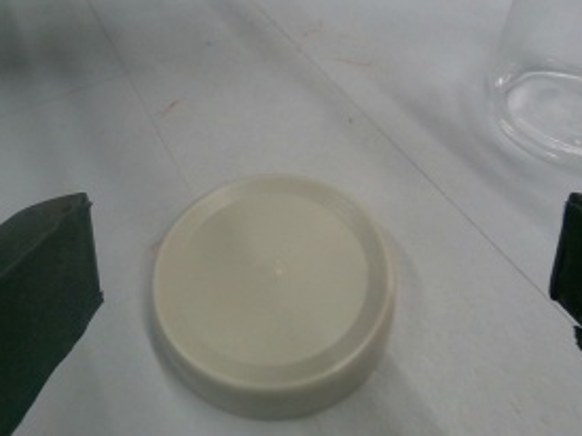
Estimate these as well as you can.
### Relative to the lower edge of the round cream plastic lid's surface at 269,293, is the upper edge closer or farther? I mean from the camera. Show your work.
Normal (right, down, forward): [-0.03, -0.55, -0.83]
Result: farther

